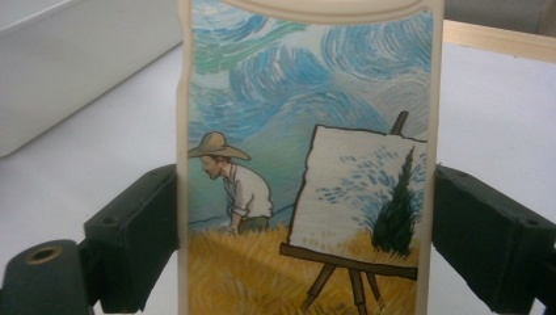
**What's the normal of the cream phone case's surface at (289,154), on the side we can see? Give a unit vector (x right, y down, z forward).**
[-0.03, 0.08, -1.00]

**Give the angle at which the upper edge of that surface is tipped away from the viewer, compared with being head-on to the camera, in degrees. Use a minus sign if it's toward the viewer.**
-4

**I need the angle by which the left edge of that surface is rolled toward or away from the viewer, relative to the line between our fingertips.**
Away from the viewer by 2 degrees.

